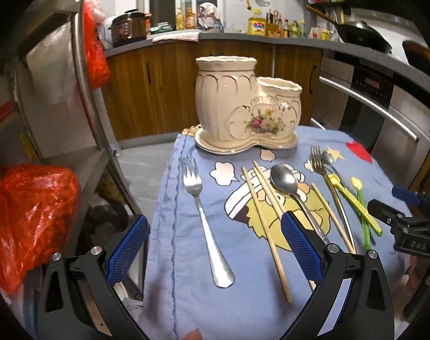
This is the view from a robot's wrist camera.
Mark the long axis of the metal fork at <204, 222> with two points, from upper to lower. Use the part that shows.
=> <185, 155> and <226, 287>
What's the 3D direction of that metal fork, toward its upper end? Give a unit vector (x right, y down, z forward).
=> (-0.29, -0.64, 0.71)
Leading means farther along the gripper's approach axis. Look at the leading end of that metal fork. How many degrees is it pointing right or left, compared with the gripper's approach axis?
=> 18° left.
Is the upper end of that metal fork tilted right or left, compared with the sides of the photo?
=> Left.
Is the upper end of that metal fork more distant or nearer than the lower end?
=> More distant.
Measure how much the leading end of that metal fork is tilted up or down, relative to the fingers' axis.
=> 26° up.
